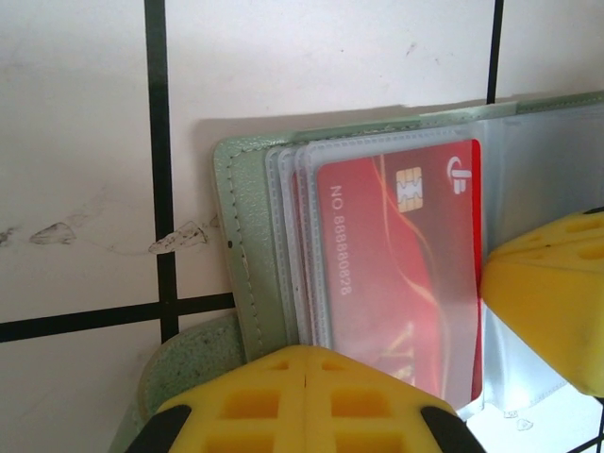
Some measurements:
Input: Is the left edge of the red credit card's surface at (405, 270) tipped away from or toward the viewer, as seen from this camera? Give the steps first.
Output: Normal (right, down, forward): [0.47, 0.12, -0.88]
Result: Toward the viewer.
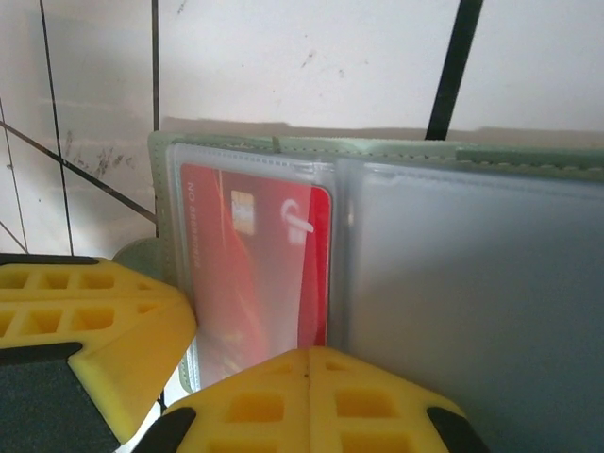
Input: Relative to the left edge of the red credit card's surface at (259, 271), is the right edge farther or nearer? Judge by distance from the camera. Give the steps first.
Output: Normal (right, down, forward): [-0.65, 0.21, -0.73]
Result: Nearer.
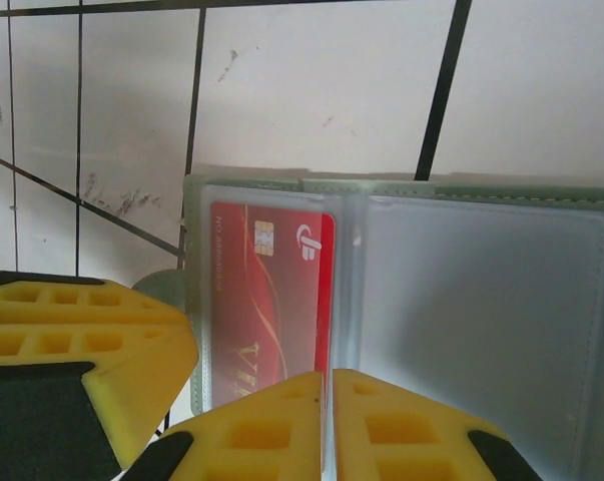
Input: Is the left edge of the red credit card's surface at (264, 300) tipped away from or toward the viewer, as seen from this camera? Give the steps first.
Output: Normal (right, down, forward): [-0.63, 0.09, -0.77]
Result: Away from the viewer.
